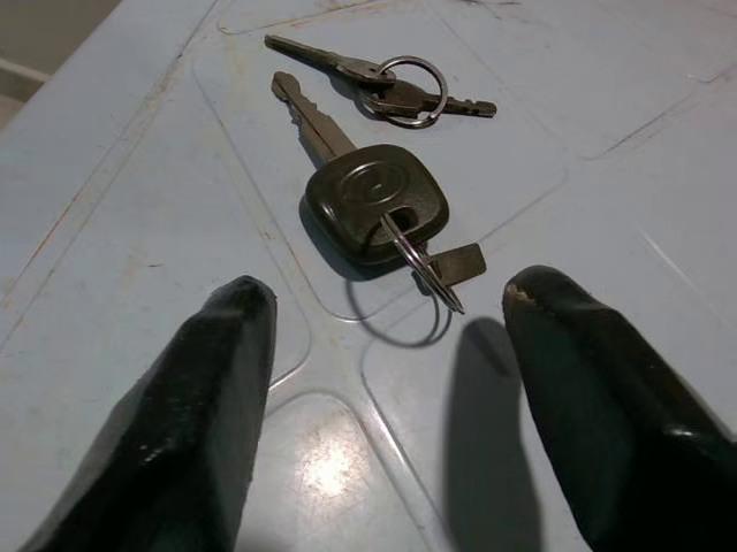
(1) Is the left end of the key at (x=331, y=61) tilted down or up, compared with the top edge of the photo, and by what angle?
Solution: 18° up.
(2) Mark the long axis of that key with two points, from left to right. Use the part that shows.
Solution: (x=264, y=39) and (x=394, y=81)
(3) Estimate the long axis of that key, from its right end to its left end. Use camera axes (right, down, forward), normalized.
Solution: (-0.94, -0.34, 0.07)
